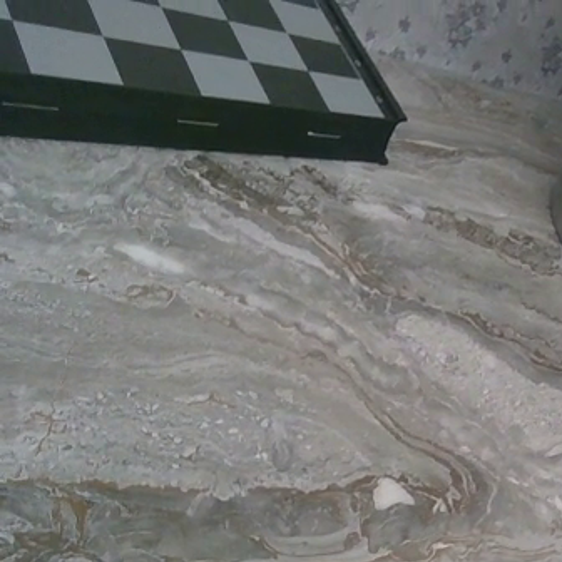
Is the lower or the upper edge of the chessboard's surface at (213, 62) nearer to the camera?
Lower.
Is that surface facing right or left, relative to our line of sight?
Right.
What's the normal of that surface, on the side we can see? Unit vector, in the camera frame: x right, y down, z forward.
[0.23, -0.67, -0.71]
